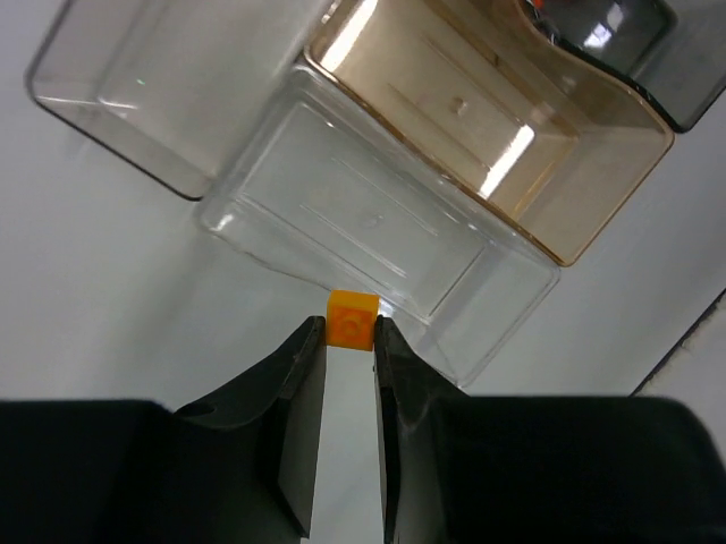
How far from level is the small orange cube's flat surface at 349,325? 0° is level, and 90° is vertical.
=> 17 deg.
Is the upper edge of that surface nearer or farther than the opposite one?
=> Nearer.
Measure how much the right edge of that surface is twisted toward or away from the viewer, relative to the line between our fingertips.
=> 7 deg toward.
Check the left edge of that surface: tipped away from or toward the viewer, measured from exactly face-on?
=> Away.
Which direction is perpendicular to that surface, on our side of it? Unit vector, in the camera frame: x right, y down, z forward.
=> x=-0.14, y=0.31, z=-0.94
